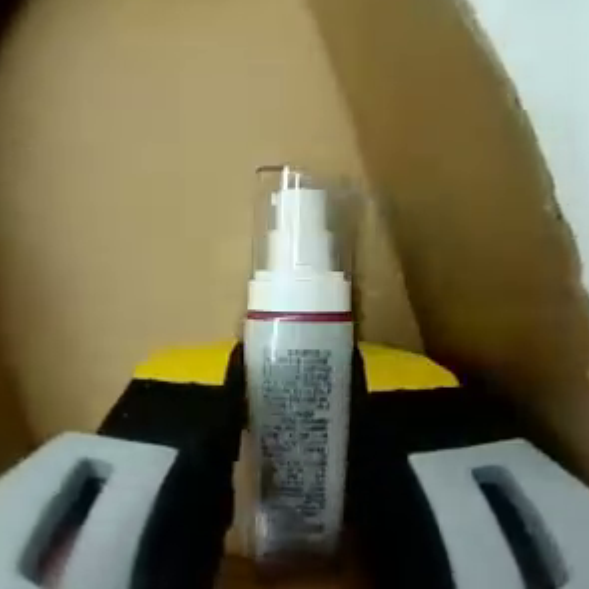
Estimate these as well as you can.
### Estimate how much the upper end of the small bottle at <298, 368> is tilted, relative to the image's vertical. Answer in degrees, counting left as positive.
-1

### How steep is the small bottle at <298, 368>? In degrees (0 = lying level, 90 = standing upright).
11°

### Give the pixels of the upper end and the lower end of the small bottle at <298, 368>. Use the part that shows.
<300, 166> and <296, 563>

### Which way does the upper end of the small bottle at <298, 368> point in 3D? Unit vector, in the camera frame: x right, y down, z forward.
(0.01, -0.99, 0.16)

